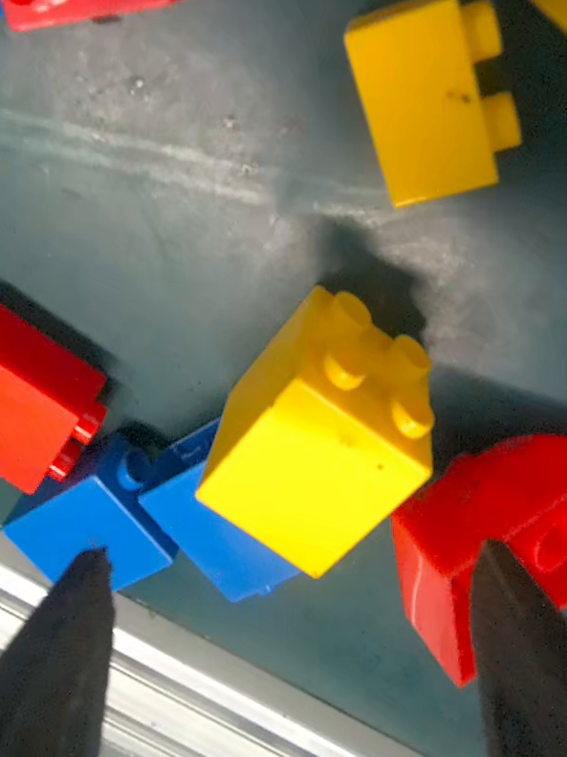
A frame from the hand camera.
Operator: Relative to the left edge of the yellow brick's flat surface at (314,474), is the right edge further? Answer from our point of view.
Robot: No.
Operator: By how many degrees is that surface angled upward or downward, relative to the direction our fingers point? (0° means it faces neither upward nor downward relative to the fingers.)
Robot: 1 degree upward.
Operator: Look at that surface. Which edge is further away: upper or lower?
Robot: The lower edge.
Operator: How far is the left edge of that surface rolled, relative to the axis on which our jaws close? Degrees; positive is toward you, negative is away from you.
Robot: -10
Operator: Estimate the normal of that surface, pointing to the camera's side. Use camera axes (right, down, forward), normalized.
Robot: [-0.15, 0.61, -0.78]
